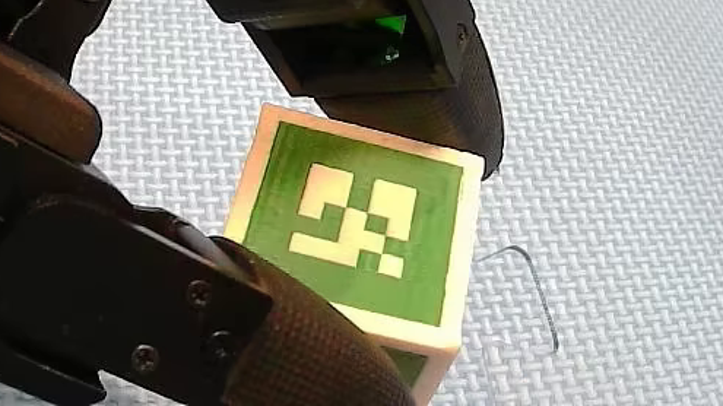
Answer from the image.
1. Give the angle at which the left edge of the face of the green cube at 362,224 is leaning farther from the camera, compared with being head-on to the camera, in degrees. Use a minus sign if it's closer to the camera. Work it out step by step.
Normal (right, down, forward): [0.02, -0.31, -0.95]
Result: -1
